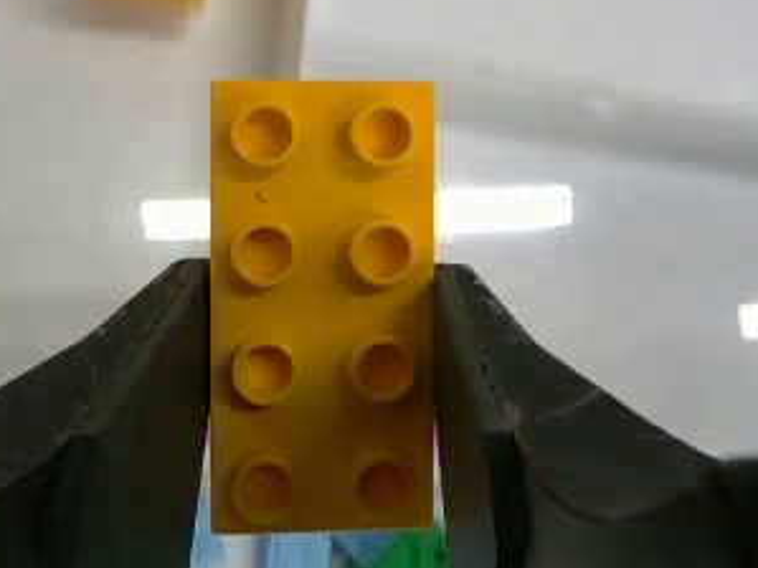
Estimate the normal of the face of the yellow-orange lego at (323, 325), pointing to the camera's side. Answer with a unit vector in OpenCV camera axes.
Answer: (0.09, 0.01, -1.00)
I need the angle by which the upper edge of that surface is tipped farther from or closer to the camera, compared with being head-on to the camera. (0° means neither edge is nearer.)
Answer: 3° closer
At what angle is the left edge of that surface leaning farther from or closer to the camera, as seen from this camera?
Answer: 2° closer
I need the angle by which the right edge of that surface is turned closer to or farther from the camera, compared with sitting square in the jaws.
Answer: 6° farther
